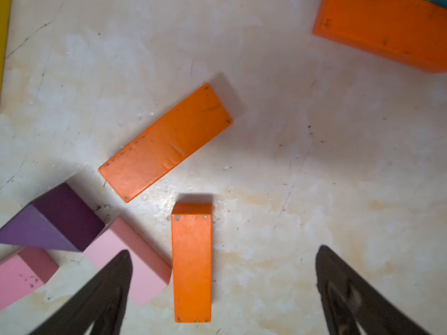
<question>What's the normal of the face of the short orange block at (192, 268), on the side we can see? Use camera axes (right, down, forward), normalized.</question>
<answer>(0.07, 0.31, -0.95)</answer>
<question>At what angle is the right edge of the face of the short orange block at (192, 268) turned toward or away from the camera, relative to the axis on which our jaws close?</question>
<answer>Away by 3°</answer>
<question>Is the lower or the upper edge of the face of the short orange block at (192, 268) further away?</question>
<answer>Lower</answer>
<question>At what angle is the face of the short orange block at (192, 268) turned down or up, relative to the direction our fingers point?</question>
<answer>Up by 14°</answer>
